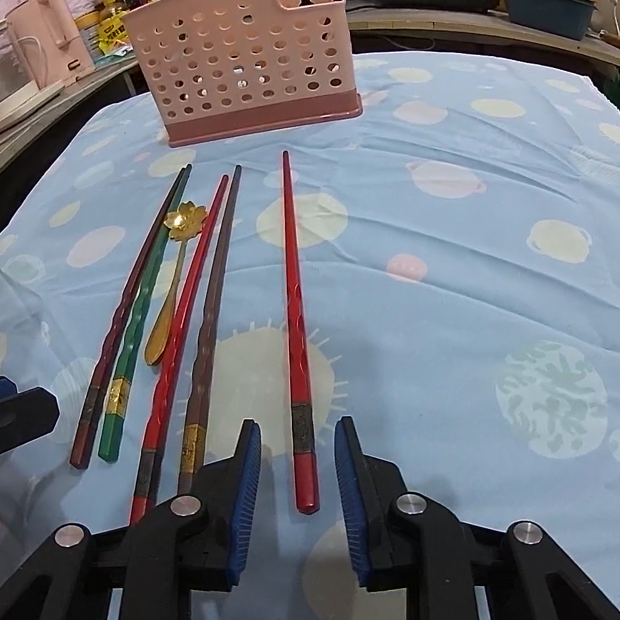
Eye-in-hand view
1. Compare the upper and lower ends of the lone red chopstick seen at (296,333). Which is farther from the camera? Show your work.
Ends: upper (285,151); lower (308,515)
Axis, lower to upper (right, down, forward): [-0.07, -0.76, 0.64]
Result: upper
